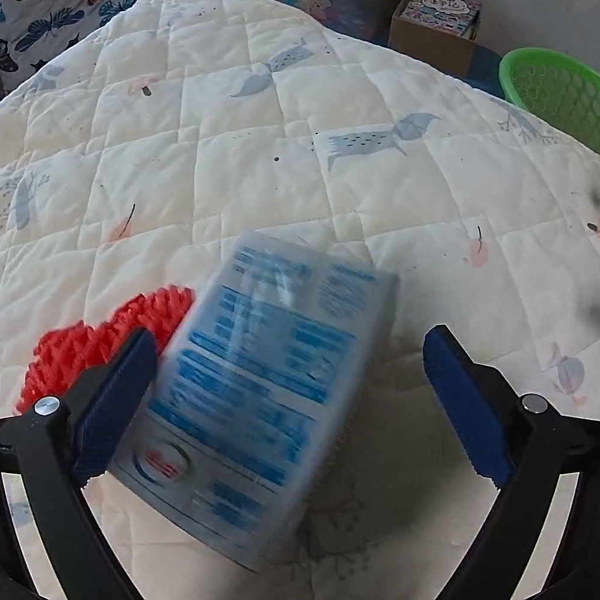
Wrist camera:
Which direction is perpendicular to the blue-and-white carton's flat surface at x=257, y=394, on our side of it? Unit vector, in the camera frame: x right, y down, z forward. (-0.02, -0.36, -0.93)
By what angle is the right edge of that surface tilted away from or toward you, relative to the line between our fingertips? Toward by 4 degrees
